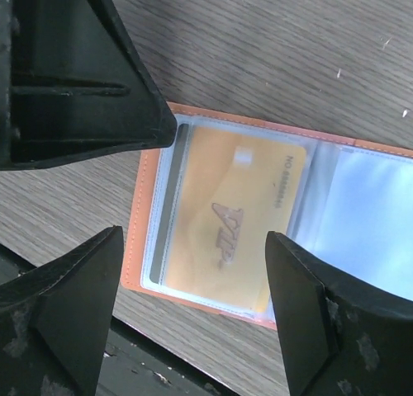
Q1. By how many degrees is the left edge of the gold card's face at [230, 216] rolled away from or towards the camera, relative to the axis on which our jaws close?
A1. 26 deg away

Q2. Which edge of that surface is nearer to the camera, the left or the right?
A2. right

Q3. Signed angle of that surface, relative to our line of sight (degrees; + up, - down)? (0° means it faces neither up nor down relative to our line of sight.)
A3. -6

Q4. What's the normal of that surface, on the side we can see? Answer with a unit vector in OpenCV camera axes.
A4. (-0.42, 0.05, -0.91)

